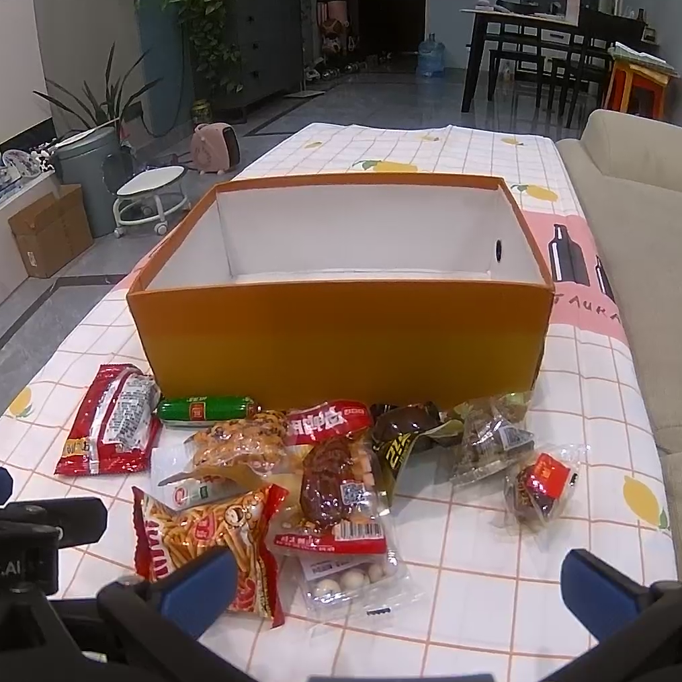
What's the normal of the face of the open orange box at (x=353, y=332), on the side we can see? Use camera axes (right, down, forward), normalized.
(-0.09, 0.60, -0.80)
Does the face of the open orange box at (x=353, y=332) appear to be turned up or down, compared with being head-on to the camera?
down
